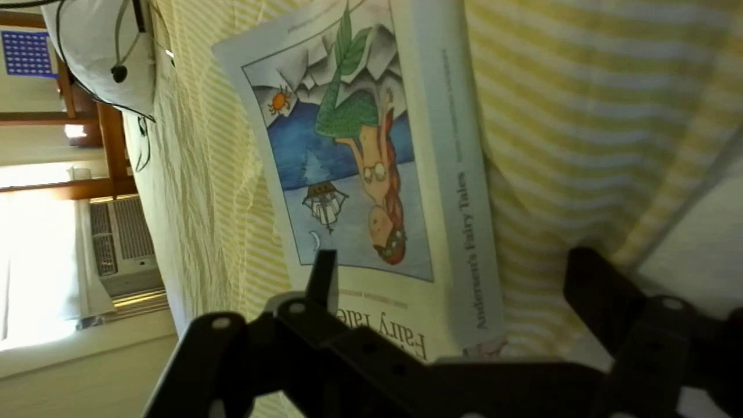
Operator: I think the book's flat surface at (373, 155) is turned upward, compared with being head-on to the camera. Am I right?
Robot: no
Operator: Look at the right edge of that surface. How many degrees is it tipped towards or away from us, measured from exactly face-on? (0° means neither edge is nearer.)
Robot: towards us by 38 degrees
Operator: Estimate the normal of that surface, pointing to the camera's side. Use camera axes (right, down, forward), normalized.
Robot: x=-0.60, y=0.35, z=-0.72
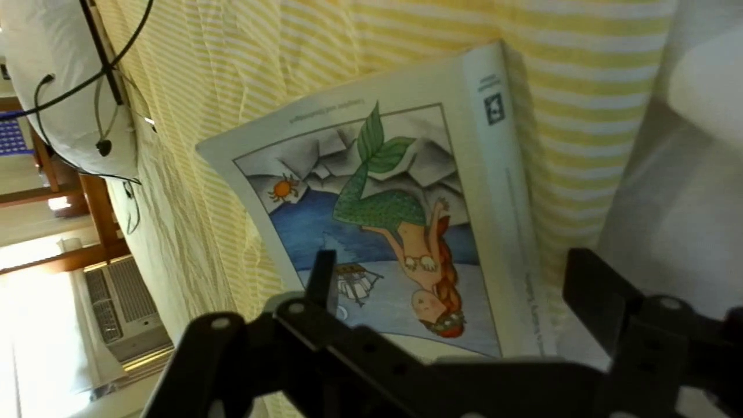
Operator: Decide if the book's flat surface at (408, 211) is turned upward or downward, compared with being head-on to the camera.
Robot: downward
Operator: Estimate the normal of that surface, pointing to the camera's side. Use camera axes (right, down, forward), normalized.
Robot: x=-0.52, y=0.44, z=-0.73
